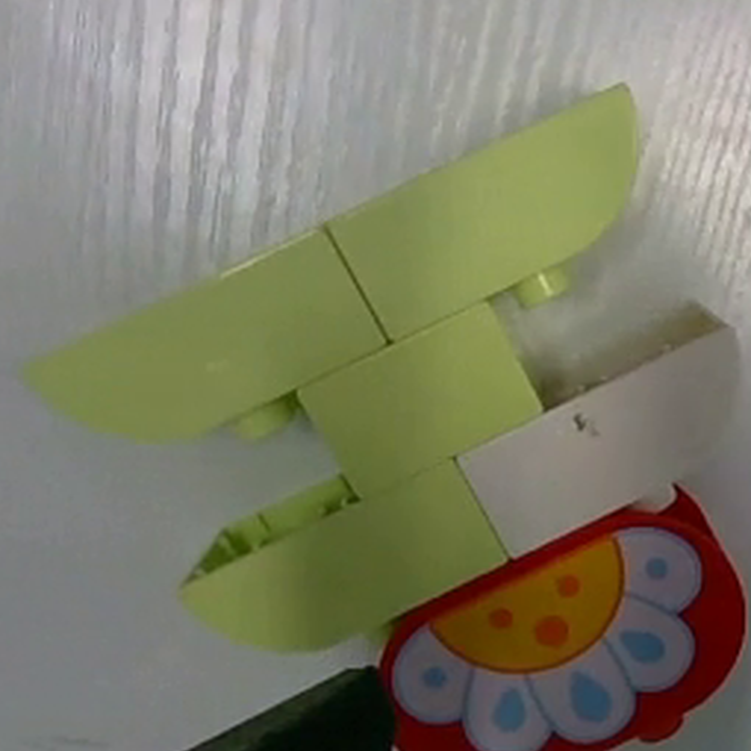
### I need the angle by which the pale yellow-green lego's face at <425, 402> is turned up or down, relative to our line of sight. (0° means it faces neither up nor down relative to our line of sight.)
Down by 10°

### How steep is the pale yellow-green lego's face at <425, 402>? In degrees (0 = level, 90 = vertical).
1°

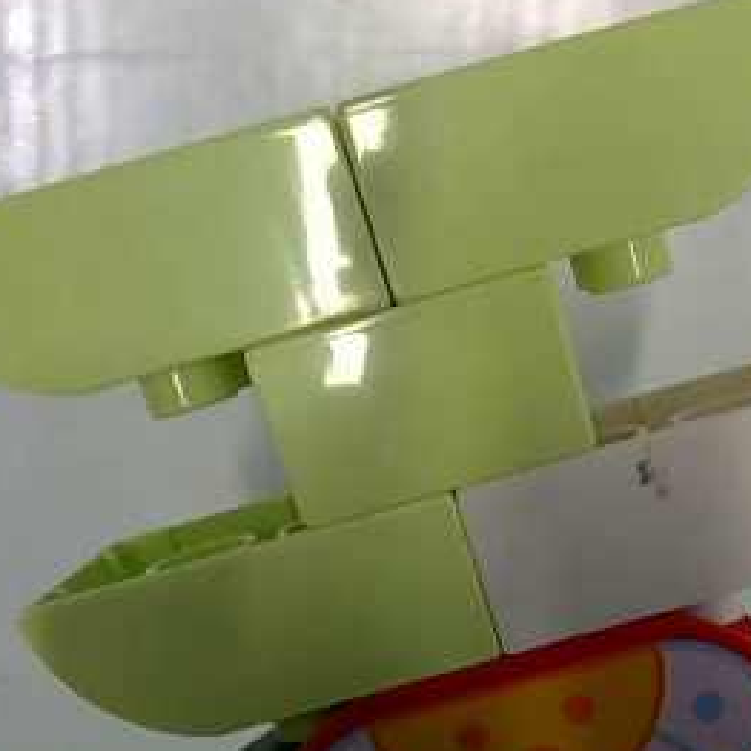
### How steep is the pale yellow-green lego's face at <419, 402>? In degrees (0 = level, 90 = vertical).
10°

